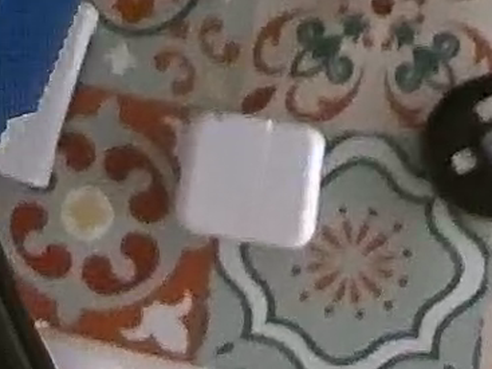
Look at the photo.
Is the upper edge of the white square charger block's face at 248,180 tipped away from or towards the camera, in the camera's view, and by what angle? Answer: 0°.
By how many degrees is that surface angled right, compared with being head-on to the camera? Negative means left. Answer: -5
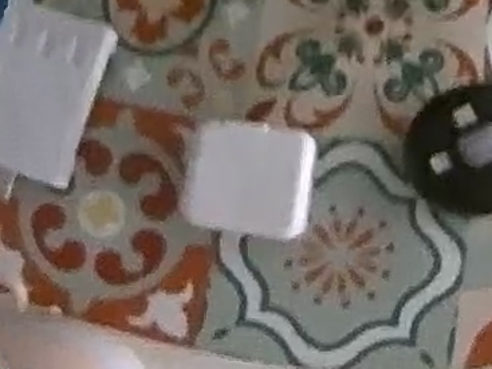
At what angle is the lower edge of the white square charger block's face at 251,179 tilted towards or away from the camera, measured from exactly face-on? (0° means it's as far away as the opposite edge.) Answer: Towards the camera by 3°.
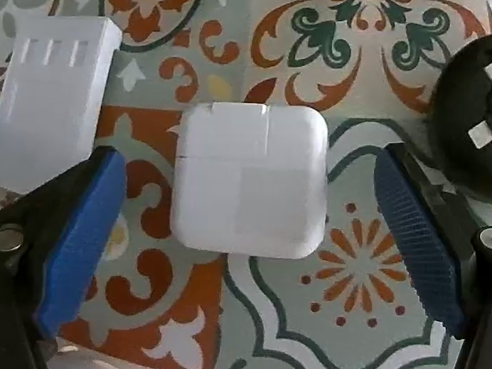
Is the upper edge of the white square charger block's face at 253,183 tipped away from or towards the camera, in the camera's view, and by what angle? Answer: Away from the camera by 1°.
